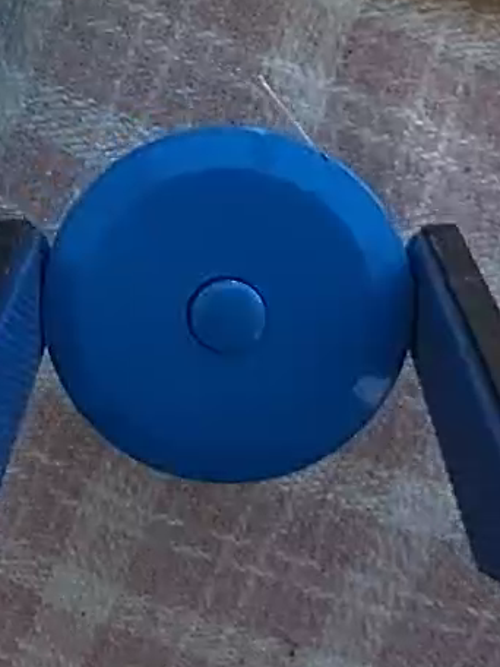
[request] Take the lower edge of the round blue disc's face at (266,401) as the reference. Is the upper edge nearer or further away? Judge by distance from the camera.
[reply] nearer
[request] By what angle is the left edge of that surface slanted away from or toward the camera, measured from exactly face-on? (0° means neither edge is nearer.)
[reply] toward the camera by 1 degree
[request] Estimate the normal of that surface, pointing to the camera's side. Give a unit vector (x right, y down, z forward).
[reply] (0.00, 0.22, -0.98)
